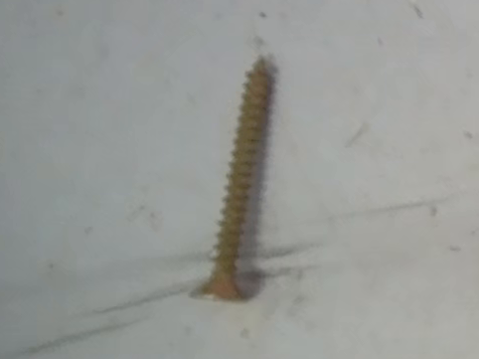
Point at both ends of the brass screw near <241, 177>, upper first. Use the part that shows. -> <264, 56> and <218, 300>
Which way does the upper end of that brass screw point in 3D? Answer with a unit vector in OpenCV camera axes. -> [0.19, -0.96, 0.20]
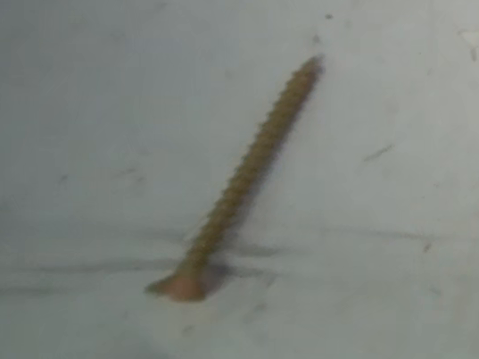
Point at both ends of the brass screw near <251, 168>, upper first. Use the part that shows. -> <317, 56> and <172, 300>
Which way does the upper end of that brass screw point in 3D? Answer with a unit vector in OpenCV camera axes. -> [0.40, -0.92, -0.03]
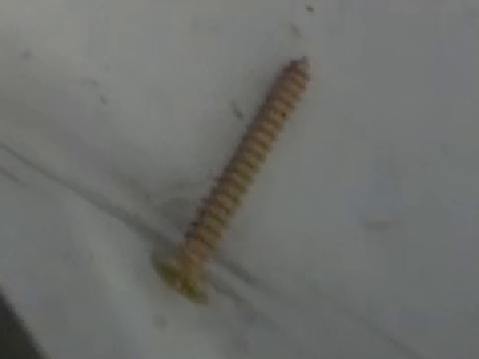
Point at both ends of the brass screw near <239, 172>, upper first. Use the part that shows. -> <306, 57> and <172, 288>
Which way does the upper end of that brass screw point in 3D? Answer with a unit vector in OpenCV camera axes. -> [0.51, -0.77, 0.40]
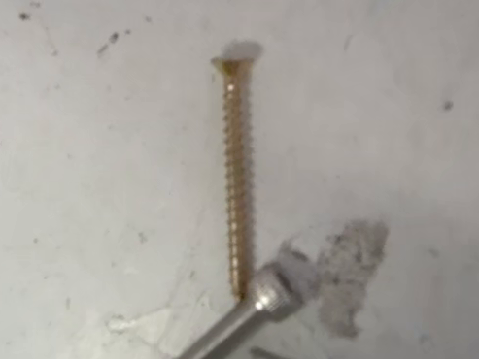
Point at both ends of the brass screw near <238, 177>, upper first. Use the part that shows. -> <233, 57> and <242, 301>
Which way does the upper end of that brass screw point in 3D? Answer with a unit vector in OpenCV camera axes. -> [-0.04, -1.00, 0.02]
